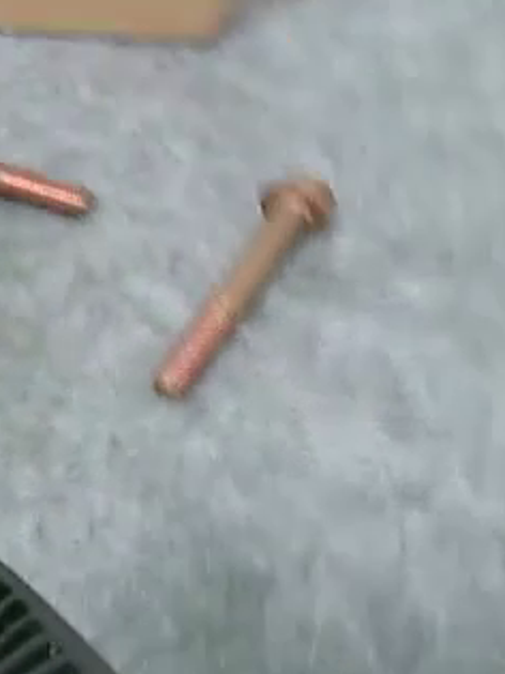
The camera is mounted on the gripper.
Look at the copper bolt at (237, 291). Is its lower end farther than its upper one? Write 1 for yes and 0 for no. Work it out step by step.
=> Ends: lower (163, 396); upper (317, 178)
Axis, upper to lower (right, down, forward): x=-0.48, y=0.75, z=-0.46
Result: 0
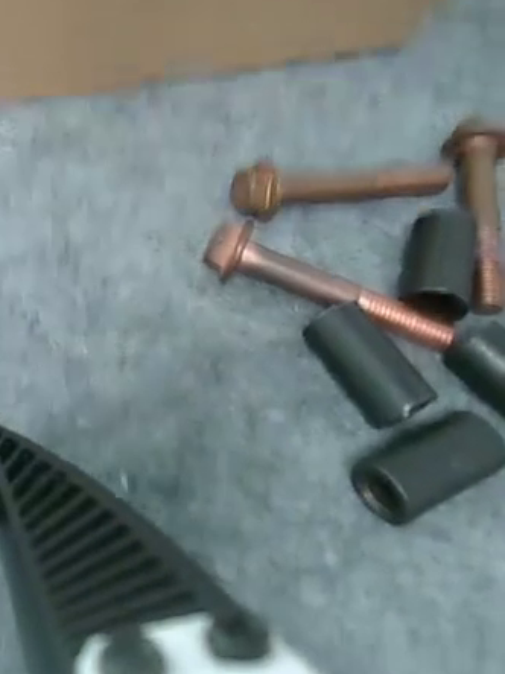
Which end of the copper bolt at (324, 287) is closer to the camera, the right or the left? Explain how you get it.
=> Ends: left (209, 242); right (453, 338)
Axis, right to left (right, down, forward): x=-0.91, y=-0.40, z=-0.14
Result: left
